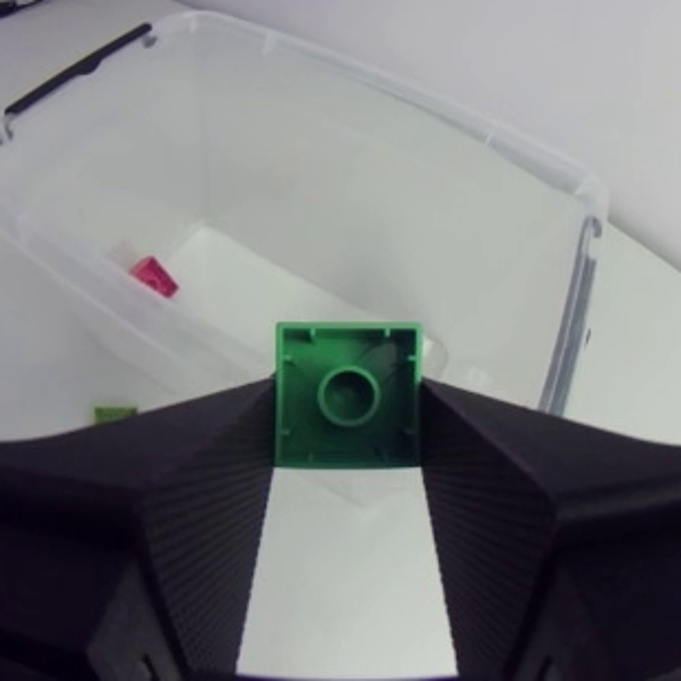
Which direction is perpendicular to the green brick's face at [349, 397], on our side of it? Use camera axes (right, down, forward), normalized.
(0.01, -0.07, -1.00)
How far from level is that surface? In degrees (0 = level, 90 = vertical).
26°
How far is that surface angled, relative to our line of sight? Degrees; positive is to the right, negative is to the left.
2
